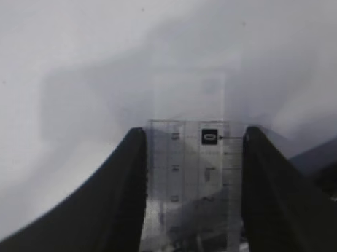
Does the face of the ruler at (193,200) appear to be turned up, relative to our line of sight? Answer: no
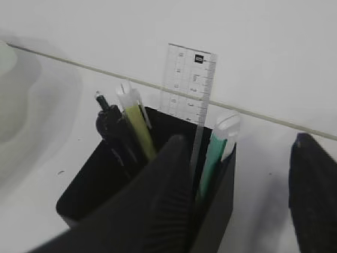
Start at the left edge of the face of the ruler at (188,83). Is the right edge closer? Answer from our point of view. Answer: yes
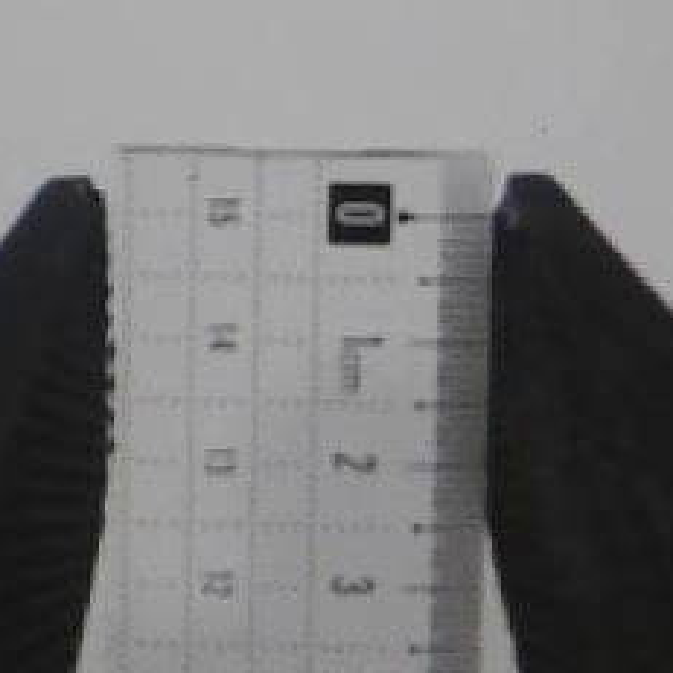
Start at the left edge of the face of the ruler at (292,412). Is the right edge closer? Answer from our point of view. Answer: yes
